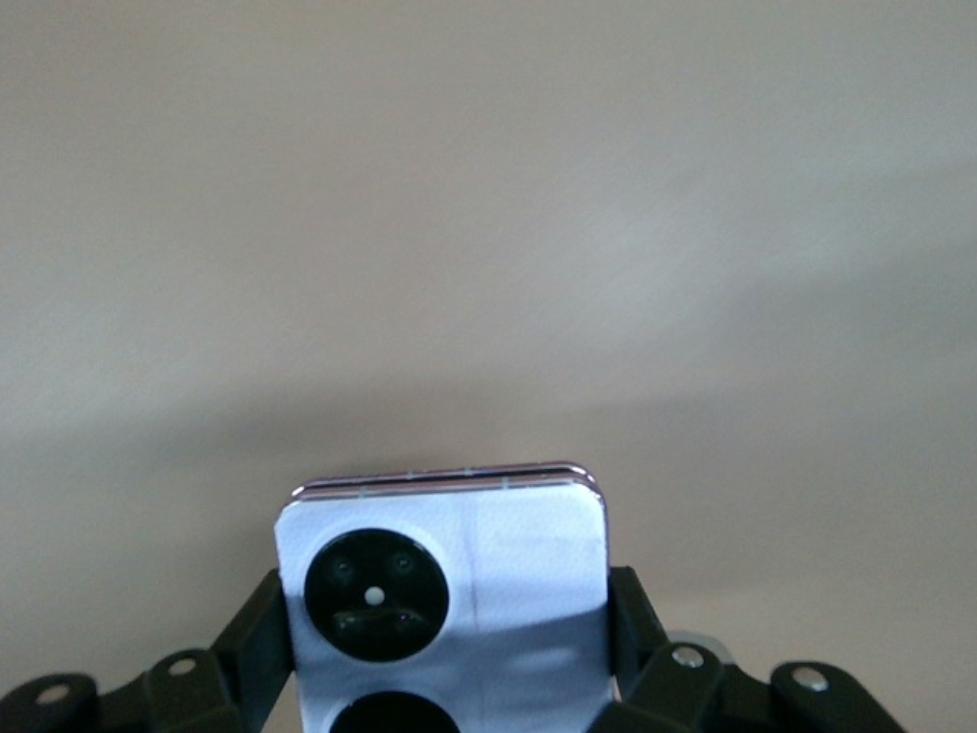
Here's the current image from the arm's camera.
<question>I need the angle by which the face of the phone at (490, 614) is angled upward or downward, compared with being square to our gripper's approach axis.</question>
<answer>downward by 2°</answer>
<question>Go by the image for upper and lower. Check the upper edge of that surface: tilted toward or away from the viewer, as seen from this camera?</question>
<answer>toward the viewer</answer>
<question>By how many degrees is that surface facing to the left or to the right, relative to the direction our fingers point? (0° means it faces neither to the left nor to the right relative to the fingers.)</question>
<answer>to the right by 2°</answer>
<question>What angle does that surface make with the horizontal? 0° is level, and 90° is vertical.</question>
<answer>8°</answer>
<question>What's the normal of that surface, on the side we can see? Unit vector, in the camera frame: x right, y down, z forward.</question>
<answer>x=0.05, y=0.15, z=-0.99</answer>
